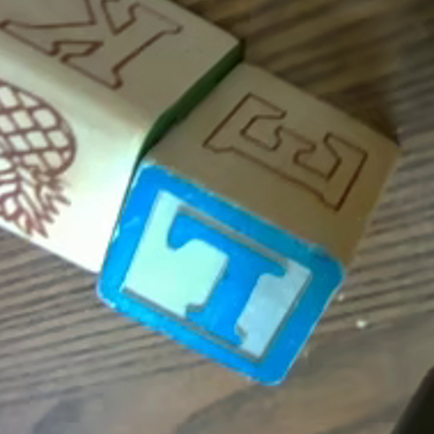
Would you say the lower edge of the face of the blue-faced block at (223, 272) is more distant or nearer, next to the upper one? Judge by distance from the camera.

more distant

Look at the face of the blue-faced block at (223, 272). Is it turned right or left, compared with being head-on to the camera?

left

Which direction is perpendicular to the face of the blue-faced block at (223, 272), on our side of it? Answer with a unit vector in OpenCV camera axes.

x=-0.43, y=0.47, z=-0.77

